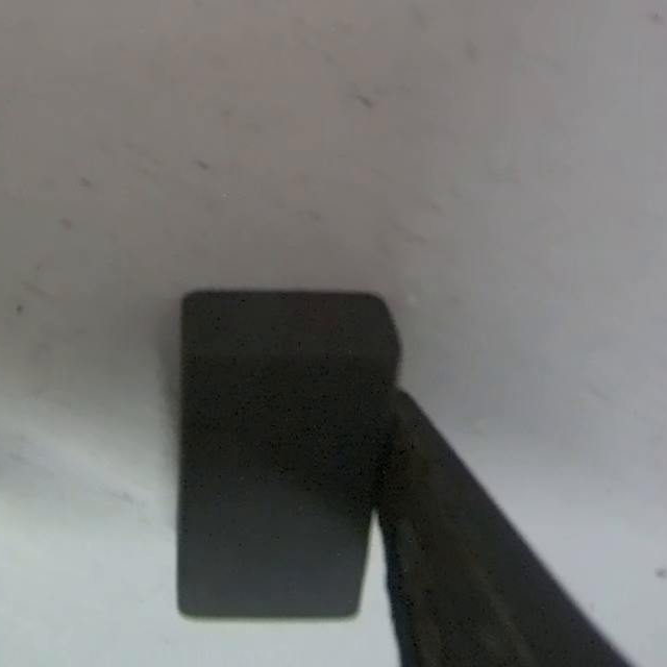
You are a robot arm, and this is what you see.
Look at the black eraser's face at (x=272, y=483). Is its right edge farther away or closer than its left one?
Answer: farther away
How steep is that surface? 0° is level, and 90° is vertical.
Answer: 1°
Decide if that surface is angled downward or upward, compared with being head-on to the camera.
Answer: down
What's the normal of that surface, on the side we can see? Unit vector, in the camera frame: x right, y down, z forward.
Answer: x=0.16, y=0.68, z=-0.71
